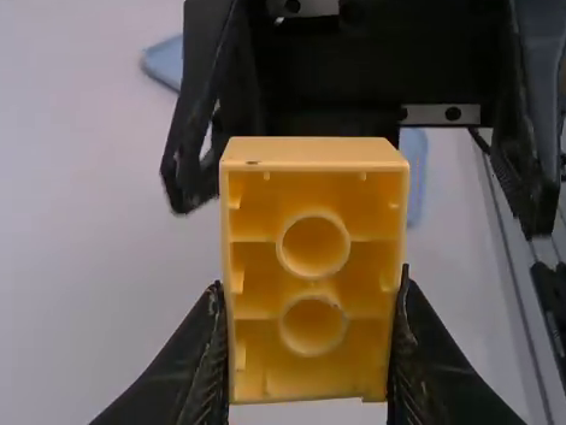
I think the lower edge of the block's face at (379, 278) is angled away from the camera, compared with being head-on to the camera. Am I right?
yes
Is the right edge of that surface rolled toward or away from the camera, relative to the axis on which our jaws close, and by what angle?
away by 2 degrees
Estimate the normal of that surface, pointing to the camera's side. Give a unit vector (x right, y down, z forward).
[0.02, 0.26, -0.97]
